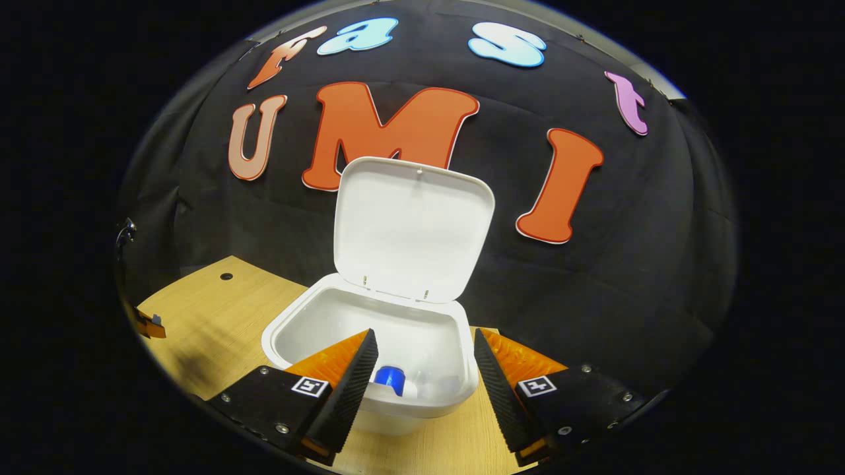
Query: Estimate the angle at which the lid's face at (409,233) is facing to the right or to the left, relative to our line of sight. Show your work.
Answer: Normal (right, down, forward): (-0.11, 0.35, -0.93)
Result: 10° to the left.
